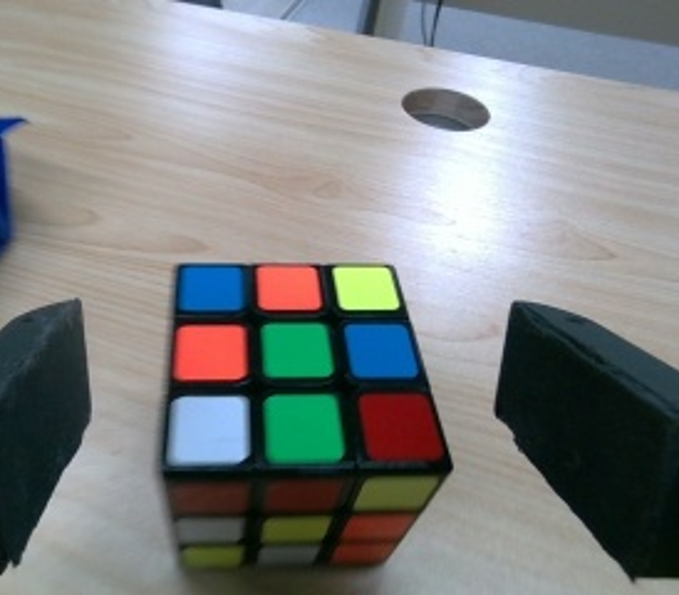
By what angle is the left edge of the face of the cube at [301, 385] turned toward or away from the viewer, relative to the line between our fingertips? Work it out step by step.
Normal (right, down, forward): (0.16, -0.64, -0.75)
Line between the fingertips: (0.98, 0.01, 0.17)
Result: 1 degree toward the viewer
